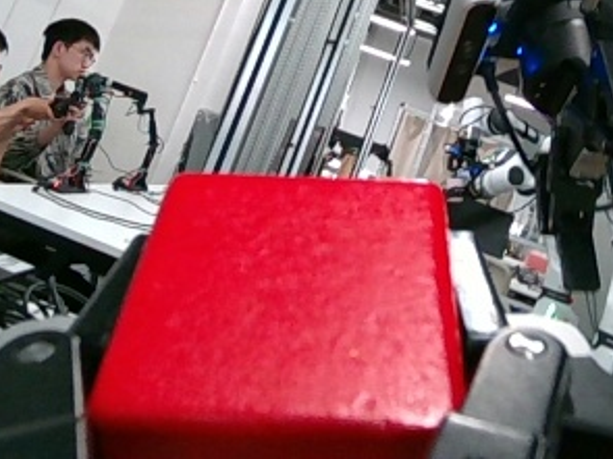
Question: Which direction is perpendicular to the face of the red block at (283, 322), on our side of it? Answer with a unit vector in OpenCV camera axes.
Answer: x=0.01, y=-0.74, z=-0.67

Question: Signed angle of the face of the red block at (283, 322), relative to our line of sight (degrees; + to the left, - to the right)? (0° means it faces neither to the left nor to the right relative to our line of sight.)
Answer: 1

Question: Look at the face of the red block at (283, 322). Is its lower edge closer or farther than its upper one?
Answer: Closer

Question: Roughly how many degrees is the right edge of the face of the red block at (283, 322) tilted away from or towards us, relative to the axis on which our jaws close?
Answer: Away from us by 3°

